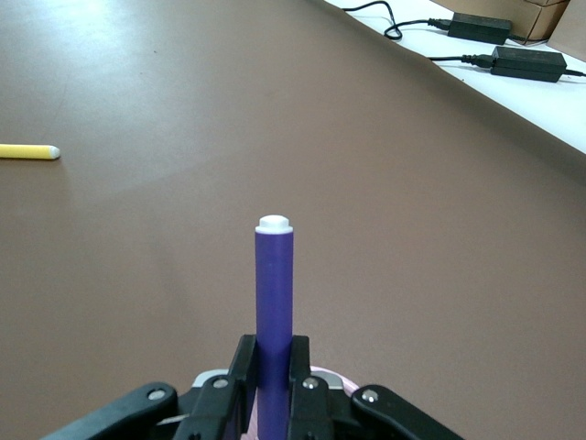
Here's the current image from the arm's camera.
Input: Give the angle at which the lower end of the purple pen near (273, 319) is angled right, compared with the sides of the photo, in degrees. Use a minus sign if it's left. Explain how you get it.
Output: Ends: lower (272, 439); upper (273, 215)
Result: 0
